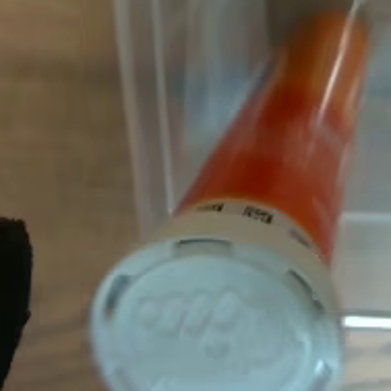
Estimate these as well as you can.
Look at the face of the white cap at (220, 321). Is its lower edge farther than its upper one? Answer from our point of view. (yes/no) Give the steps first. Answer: Normal (right, down, forward): (-0.29, 0.41, -0.87)
Result: yes
